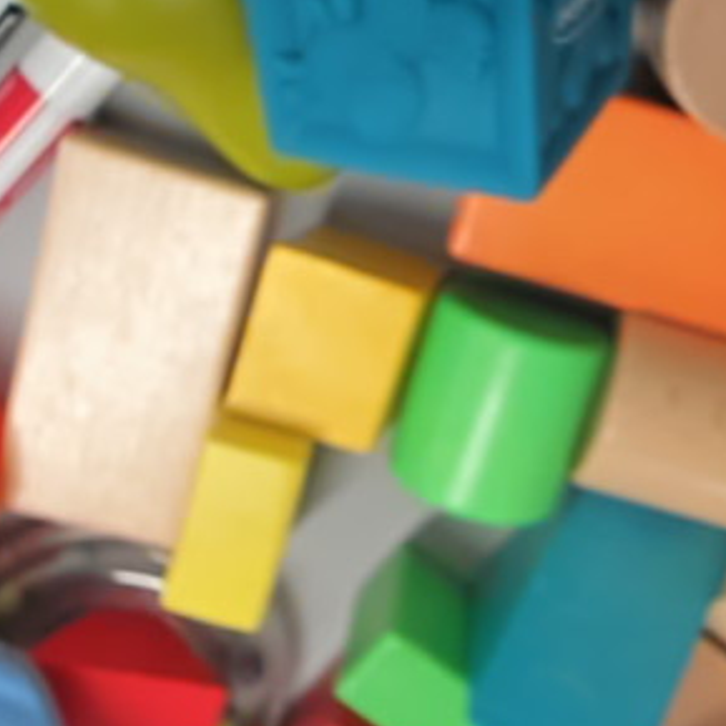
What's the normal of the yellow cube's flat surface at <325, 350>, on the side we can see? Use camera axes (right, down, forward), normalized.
(-0.09, 0.32, -0.94)
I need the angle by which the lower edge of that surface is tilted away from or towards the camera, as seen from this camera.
away by 19°
